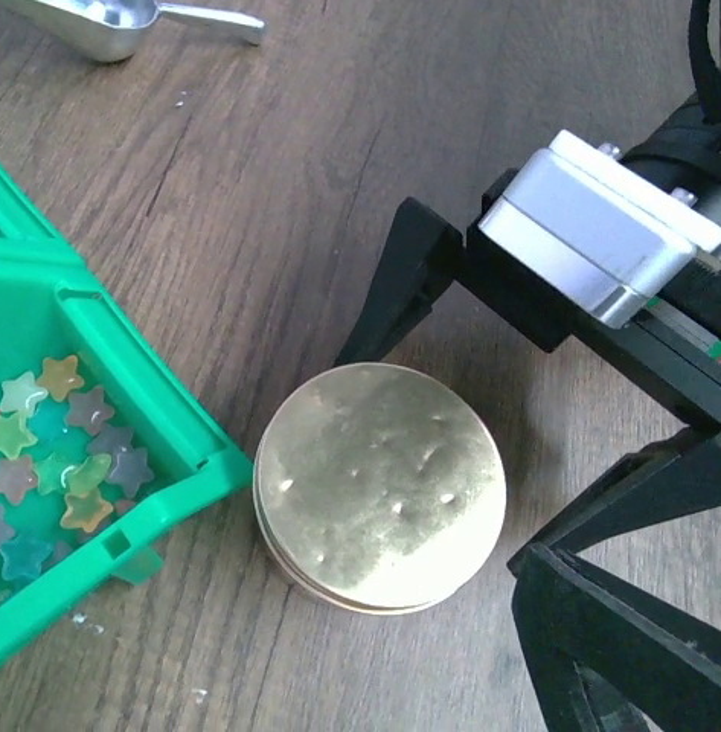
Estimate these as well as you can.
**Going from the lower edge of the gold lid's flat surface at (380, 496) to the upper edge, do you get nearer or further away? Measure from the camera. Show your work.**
Normal (right, down, forward): [0.19, -0.42, -0.89]
Result: further away

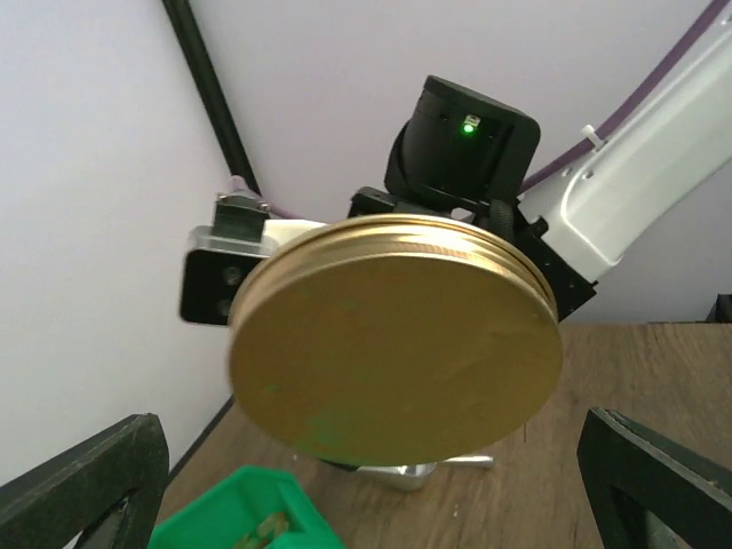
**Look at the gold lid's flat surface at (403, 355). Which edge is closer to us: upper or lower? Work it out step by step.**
Normal (right, down, forward): [0.03, 0.56, -0.83]
Result: upper

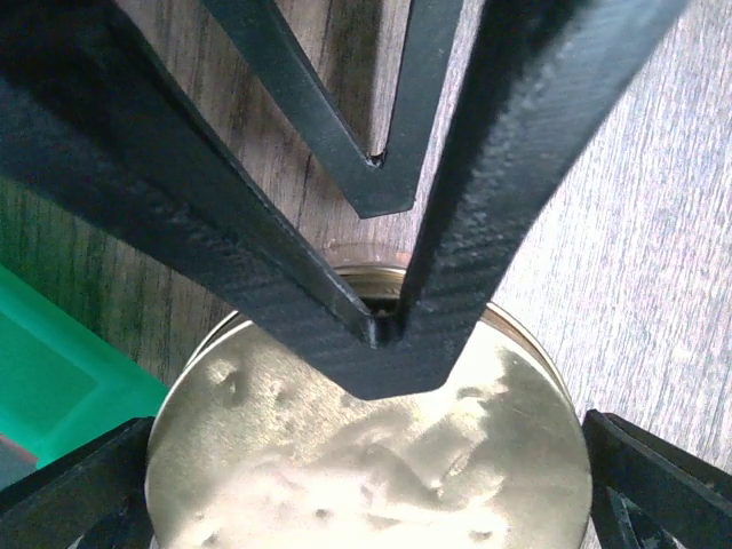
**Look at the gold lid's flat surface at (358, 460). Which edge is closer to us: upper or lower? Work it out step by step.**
Normal (right, down, forward): [-0.03, 0.21, -0.98]
Result: upper

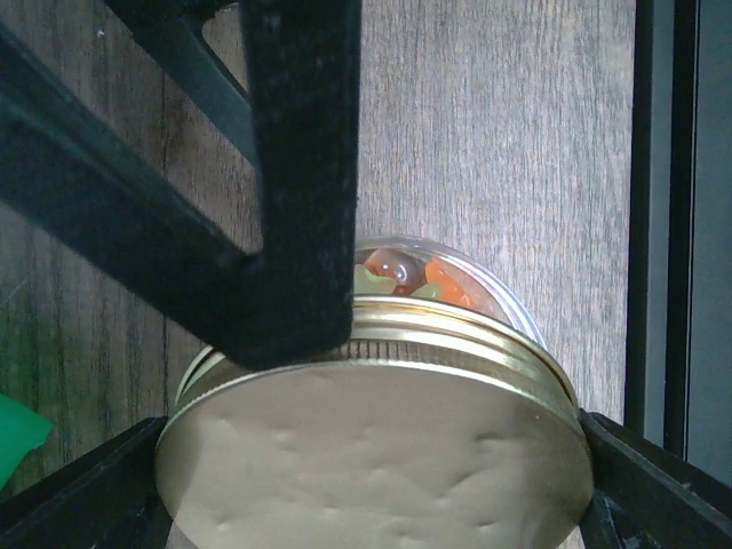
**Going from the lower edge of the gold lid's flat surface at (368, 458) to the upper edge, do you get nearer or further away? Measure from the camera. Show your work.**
Normal (right, down, forward): [-0.03, 0.44, -0.90]
Result: nearer

